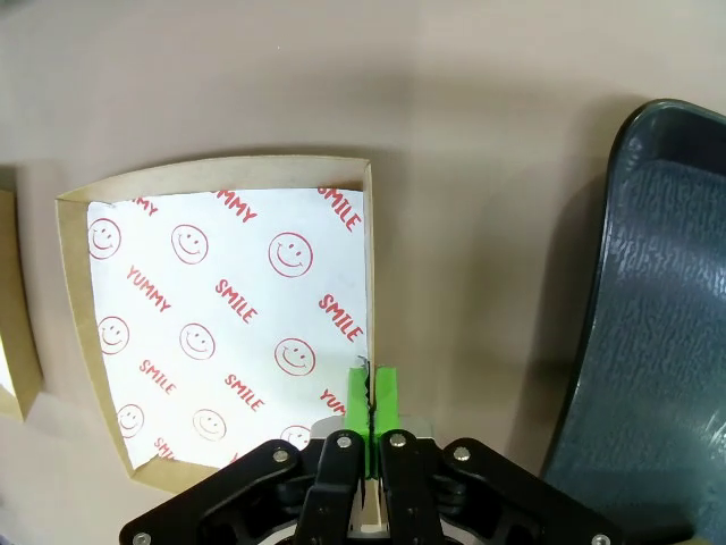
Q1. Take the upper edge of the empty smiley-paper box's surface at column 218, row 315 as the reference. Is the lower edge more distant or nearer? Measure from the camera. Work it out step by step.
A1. Normal (right, down, forward): (-0.11, 0.23, -0.97)
Result: more distant

